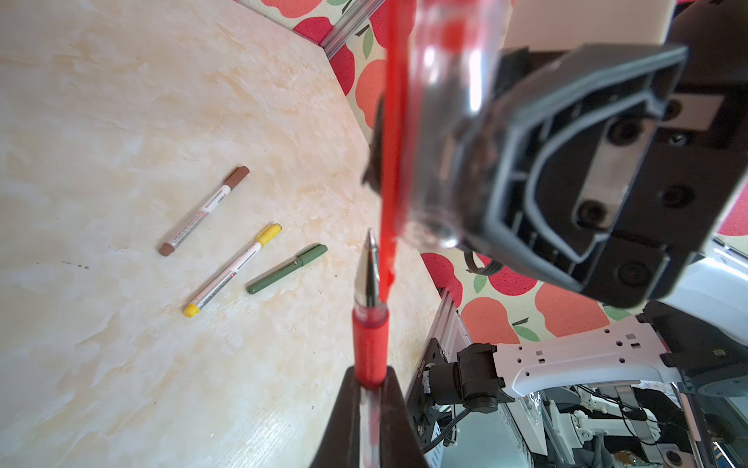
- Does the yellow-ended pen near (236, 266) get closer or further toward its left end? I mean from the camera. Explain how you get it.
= Ends: left (185, 315); right (278, 224)
Axis, right to left (right, down, forward): [-0.27, 0.54, -0.79]
Result: Closer.
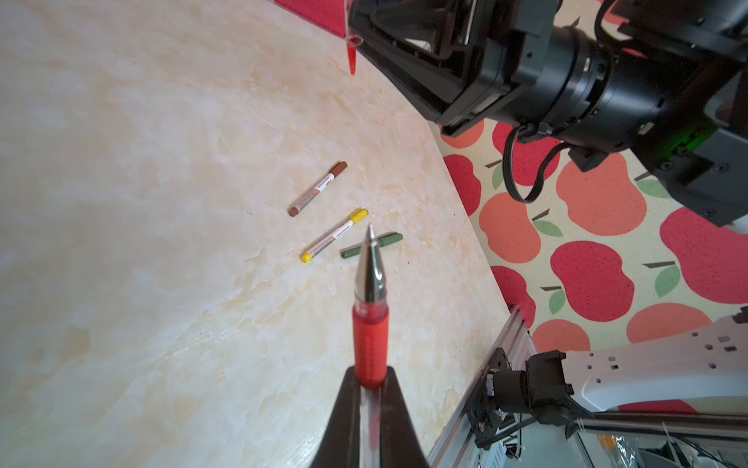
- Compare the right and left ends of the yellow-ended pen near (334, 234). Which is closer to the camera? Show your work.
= Ends: right (366, 209); left (302, 260)
Axis, left to right (right, down, forward): [0.50, -0.45, 0.74]
Result: Left.
